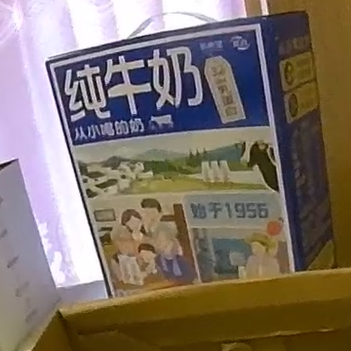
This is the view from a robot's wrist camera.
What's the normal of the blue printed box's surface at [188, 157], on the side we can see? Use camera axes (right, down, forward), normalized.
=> [-0.49, 0.32, -0.81]
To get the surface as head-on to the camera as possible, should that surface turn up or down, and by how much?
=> Turn it up by 20°
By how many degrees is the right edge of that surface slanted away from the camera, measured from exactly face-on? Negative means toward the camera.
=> -30
